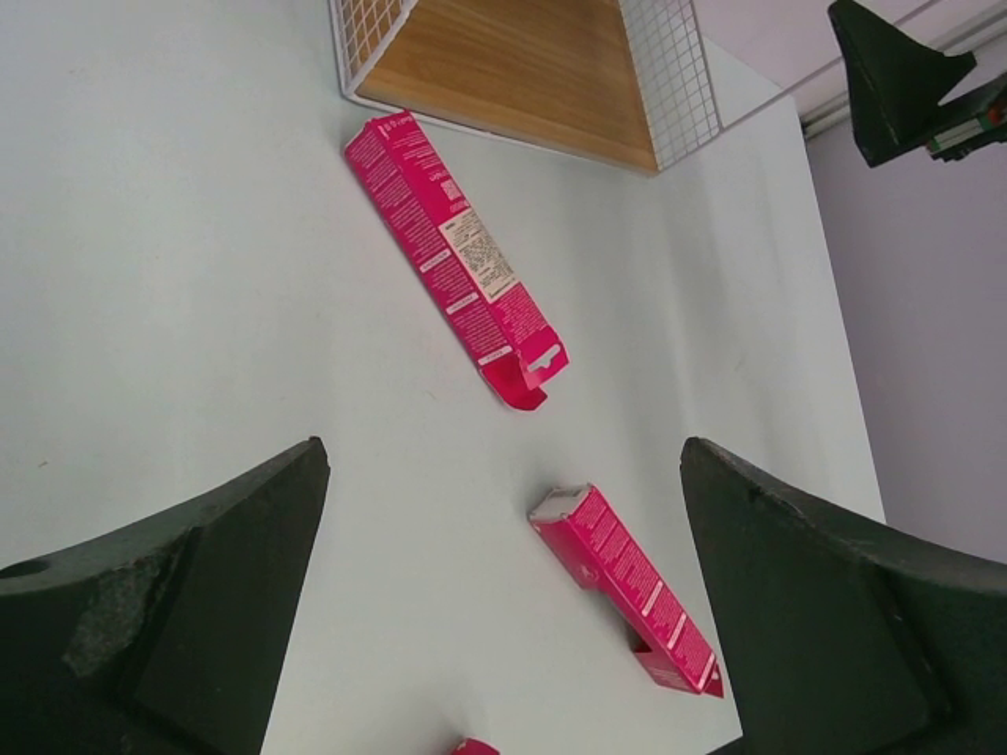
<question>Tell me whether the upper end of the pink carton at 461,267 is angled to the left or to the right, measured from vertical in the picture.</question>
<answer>left</answer>
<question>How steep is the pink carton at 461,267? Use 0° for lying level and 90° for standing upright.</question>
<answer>0 deg</answer>
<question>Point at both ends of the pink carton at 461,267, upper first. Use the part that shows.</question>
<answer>368,122 and 547,400</answer>
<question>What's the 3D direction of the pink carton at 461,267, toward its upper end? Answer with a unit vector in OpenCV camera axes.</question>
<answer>(-0.54, -0.82, -0.17)</answer>
